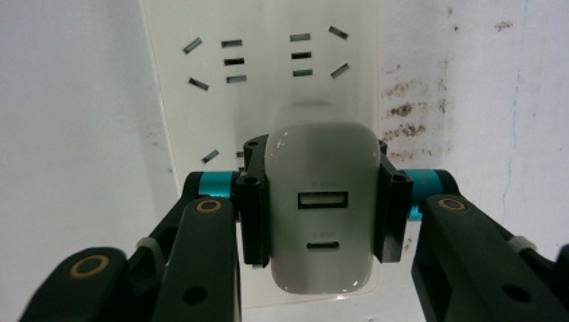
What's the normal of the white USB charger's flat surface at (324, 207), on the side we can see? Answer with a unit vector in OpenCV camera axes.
[0.01, 0.22, -0.97]

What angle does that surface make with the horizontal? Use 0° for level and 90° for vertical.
4°.

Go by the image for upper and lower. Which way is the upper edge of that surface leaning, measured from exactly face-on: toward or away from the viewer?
Toward.

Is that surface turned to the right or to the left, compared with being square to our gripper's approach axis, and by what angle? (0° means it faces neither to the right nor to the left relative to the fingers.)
0°.

